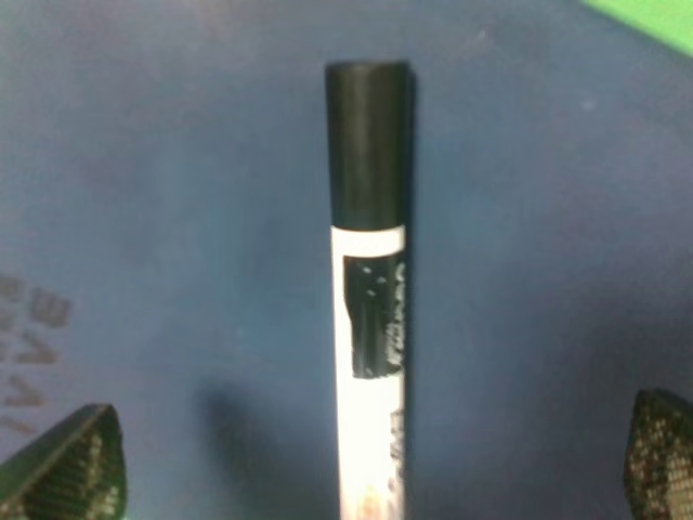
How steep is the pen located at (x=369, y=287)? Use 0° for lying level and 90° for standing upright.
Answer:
2°
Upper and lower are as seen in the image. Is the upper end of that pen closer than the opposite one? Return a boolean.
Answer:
True
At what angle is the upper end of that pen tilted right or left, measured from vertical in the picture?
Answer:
0°
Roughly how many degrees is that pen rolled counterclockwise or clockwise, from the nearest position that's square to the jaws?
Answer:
0°
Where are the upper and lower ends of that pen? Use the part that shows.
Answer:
(x=369, y=61) and (x=369, y=519)
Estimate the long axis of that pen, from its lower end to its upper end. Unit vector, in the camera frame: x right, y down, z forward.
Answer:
(-0.01, -0.94, -0.34)
